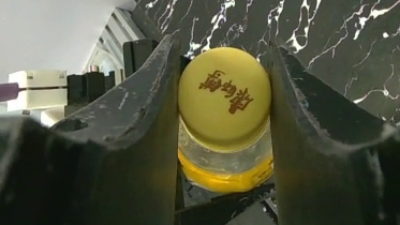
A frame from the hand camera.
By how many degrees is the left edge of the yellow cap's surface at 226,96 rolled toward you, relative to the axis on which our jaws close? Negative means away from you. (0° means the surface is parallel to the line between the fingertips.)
2
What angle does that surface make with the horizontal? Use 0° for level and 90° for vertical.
46°
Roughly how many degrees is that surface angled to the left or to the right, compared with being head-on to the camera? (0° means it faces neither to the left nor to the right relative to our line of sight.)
0°
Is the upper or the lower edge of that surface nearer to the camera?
the lower edge
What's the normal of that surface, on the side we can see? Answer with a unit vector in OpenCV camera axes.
x=-0.05, y=-0.18, z=-0.98
